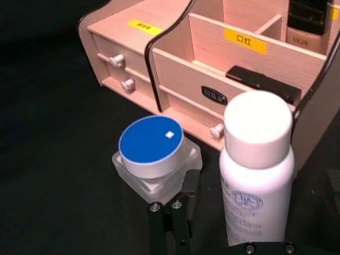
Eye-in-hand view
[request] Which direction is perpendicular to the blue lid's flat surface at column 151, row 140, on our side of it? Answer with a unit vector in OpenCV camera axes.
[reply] (-0.21, -0.68, -0.70)
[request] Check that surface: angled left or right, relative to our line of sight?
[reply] left
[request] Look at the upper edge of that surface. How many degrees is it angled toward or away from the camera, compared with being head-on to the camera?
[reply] 43° away
